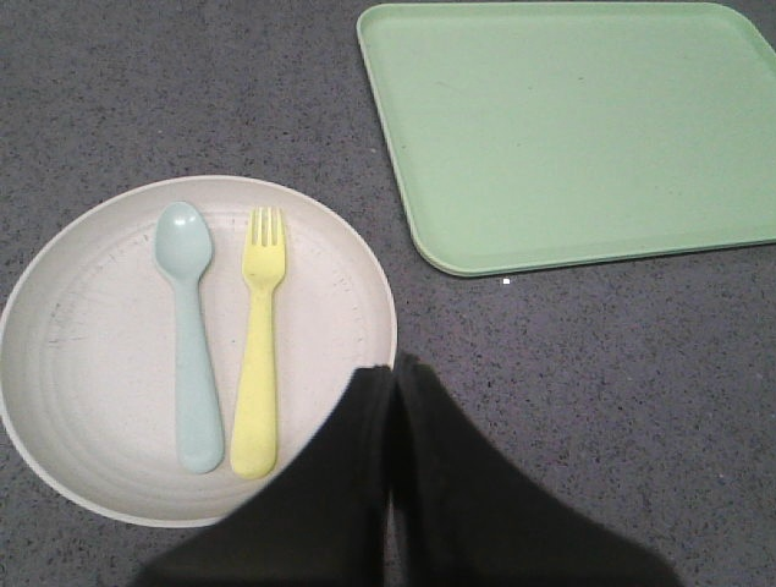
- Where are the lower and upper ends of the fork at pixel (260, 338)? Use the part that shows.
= (253, 478) and (267, 207)
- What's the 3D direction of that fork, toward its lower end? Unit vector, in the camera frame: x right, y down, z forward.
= x=0.07, y=0.85, z=-0.52
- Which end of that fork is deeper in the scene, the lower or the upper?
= the upper end
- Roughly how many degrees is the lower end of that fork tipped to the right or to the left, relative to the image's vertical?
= 3 deg to the left
